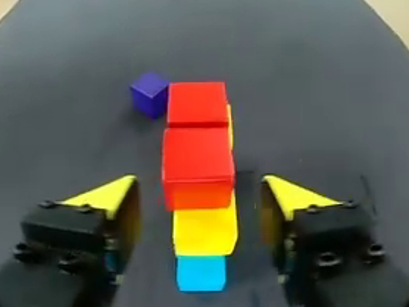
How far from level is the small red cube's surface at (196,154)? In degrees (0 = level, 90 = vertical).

2°.

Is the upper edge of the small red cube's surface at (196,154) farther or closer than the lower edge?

Farther.

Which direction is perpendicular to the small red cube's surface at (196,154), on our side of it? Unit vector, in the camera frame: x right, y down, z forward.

[0.00, -0.56, -0.83]

